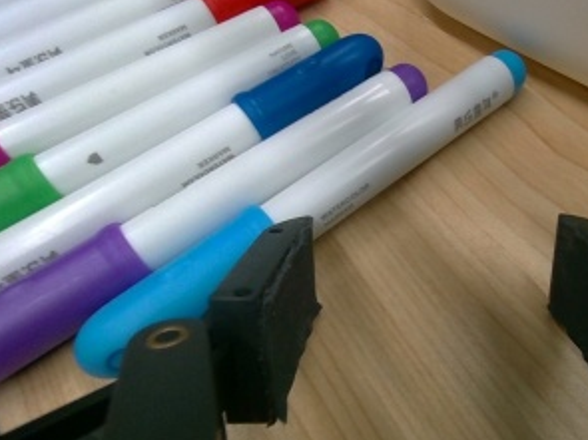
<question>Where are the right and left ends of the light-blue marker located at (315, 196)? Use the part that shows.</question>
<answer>(524, 65) and (71, 351)</answer>
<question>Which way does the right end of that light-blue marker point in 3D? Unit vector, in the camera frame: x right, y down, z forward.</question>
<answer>(0.83, -0.54, 0.13)</answer>
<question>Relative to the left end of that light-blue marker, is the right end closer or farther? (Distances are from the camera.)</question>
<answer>farther</answer>
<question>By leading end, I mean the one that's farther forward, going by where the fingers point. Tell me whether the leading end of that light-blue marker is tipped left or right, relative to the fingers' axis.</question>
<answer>right</answer>
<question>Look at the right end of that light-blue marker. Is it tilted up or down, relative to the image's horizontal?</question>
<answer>up</answer>
